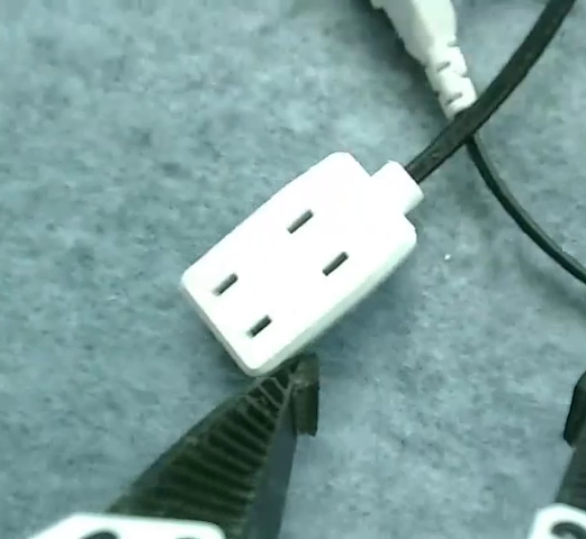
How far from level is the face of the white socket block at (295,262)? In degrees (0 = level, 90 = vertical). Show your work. Normal (right, down, forward): x=-0.20, y=-0.07, z=-0.98
Up: x=-0.14, y=-0.01, z=-0.99
Result: 5 degrees
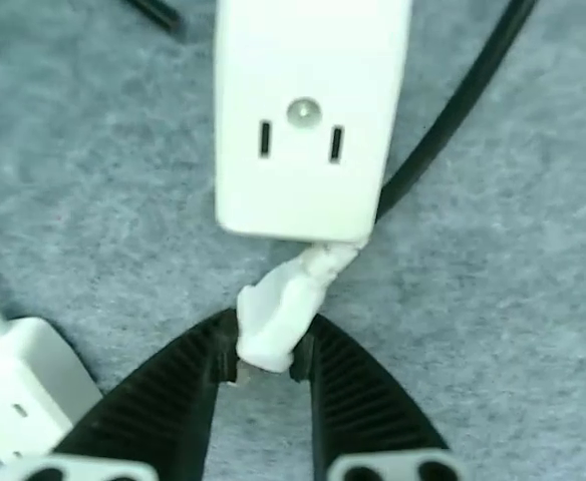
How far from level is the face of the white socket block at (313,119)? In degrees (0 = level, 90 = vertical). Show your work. Normal (right, down, forward): x=0.03, y=0.51, z=-0.86
Up: x=-0.02, y=0.54, z=-0.84
Result: 4 degrees
